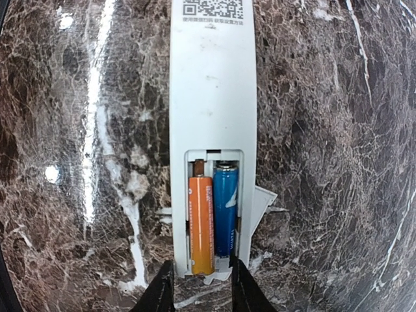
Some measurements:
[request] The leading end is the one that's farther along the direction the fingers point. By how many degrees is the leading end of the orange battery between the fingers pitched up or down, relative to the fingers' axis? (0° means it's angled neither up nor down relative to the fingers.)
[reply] 65 deg up
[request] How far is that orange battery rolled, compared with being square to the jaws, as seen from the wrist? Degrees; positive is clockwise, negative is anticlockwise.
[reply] -1
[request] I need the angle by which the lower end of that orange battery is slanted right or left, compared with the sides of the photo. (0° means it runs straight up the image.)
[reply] 2 deg right
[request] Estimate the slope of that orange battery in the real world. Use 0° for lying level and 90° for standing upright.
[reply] 8 deg
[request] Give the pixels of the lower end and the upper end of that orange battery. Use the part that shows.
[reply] x=202, y=274 and x=198, y=160
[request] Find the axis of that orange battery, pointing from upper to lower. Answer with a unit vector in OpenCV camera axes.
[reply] (0.03, 1.00, 0.01)
